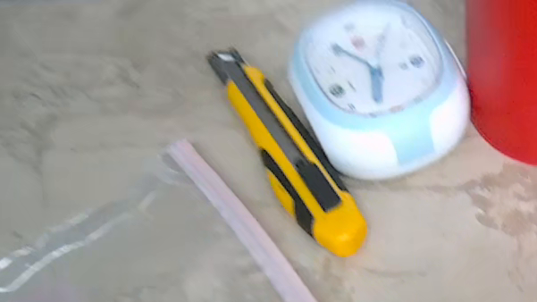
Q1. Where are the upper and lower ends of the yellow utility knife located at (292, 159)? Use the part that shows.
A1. (222, 45) and (351, 255)

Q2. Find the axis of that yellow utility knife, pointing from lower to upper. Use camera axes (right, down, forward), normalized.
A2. (-0.34, -0.56, 0.75)

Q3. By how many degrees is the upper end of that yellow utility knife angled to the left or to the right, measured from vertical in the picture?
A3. 31° left.

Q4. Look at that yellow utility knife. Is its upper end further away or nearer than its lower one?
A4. Further away.

